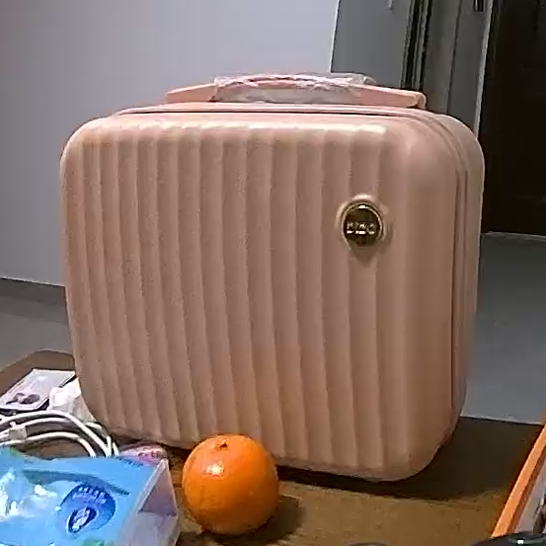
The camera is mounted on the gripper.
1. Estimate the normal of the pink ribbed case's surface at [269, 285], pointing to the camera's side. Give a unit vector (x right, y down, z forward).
[-0.44, 0.23, -0.87]
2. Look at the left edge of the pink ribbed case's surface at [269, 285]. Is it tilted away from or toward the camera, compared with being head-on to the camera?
Away.
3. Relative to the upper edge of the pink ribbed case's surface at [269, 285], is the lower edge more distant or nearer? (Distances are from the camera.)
More distant.
